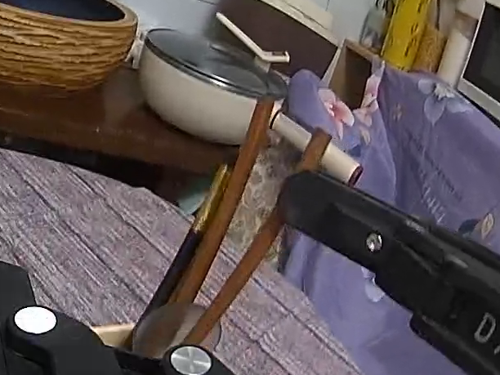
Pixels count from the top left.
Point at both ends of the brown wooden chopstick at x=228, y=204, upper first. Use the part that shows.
x=268, y=99 and x=178, y=305
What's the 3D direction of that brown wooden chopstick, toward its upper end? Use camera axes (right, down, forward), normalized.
x=0.39, y=-0.92, z=-0.06
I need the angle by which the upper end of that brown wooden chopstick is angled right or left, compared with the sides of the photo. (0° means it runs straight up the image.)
24 deg right.
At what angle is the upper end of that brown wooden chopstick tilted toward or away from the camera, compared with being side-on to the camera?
6 deg toward.
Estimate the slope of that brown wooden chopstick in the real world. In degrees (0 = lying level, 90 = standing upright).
71 deg.
